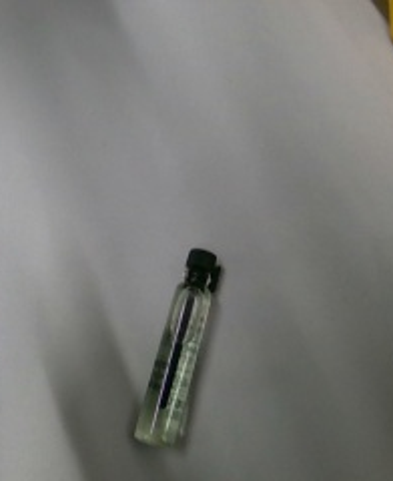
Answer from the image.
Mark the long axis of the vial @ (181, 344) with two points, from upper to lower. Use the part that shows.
(206, 250) and (153, 445)

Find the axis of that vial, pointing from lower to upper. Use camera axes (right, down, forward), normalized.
[0.25, -0.90, 0.35]

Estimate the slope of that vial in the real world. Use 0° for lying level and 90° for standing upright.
0°

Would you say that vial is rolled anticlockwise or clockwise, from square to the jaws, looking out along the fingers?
clockwise

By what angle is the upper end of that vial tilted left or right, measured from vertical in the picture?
15° right

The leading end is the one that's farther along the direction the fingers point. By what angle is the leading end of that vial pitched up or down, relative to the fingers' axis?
53° up

